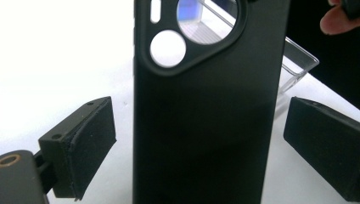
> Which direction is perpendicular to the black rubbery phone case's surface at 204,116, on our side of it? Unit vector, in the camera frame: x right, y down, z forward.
x=0.02, y=0.20, z=-0.98
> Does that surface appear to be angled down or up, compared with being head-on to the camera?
down
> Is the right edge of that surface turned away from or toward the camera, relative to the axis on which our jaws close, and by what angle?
away from the camera by 1 degree
